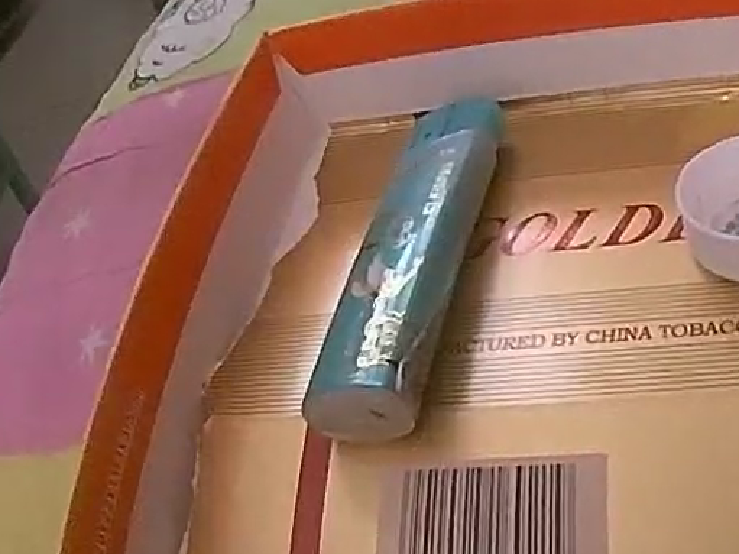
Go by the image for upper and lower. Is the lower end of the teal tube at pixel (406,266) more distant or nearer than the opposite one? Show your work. Ends: lower (350,446); upper (476,91)
Axis, upper to lower (right, down, forward): (-0.30, 0.73, -0.61)
Result: Nearer
